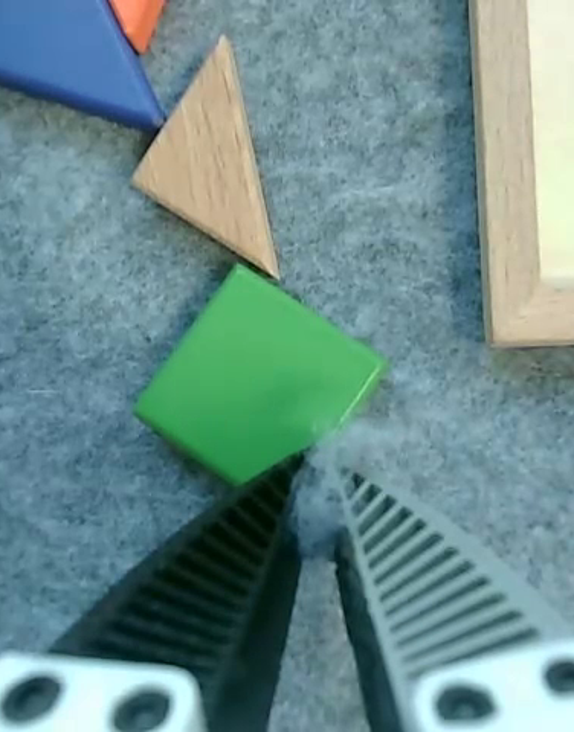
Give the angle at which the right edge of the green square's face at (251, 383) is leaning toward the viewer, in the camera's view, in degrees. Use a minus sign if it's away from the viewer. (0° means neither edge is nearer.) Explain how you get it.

Normal (right, down, forward): [-0.14, -0.10, -0.98]
Result: 11

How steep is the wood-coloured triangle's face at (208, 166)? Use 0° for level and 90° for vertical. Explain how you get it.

Normal (right, down, forward): [-0.14, -0.05, -0.99]
Up: [-0.15, -0.08, -0.98]
Result: 2°

